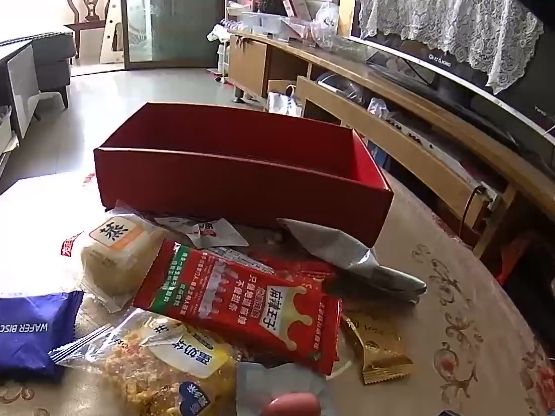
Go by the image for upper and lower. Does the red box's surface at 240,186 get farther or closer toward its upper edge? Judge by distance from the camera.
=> Closer
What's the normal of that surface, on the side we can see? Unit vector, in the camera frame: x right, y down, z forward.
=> x=0.00, y=0.50, z=-0.87
